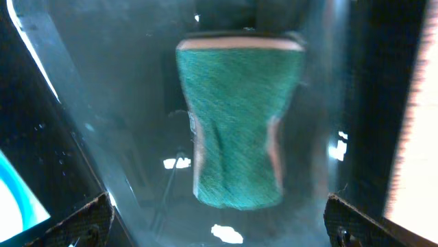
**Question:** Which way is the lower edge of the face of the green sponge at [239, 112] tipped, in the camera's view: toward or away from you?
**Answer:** away from me

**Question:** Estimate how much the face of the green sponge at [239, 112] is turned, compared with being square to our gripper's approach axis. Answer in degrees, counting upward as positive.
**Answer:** -2

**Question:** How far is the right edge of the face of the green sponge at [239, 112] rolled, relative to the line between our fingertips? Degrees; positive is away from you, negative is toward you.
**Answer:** -3

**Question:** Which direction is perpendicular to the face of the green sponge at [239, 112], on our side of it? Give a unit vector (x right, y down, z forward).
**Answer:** (-0.06, 0.44, -0.89)

